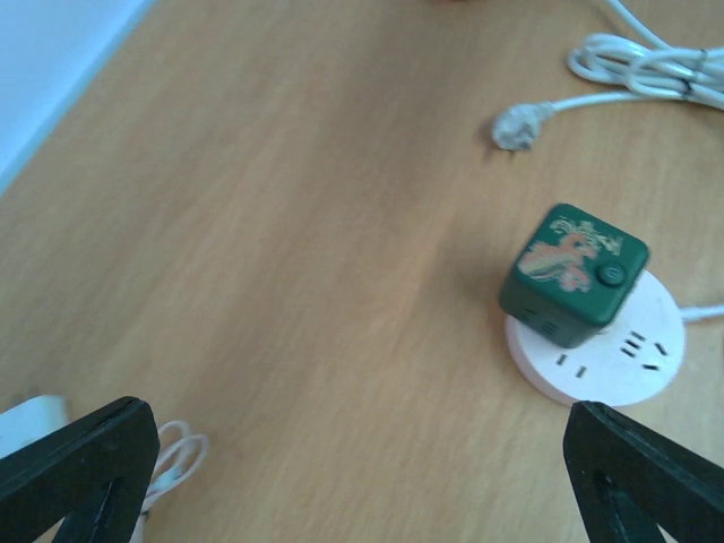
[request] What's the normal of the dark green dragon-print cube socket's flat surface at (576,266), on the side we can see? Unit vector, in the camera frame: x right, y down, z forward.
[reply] (-0.13, -0.37, -0.92)
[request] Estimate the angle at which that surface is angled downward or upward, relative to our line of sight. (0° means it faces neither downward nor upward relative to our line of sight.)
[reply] up by 23°
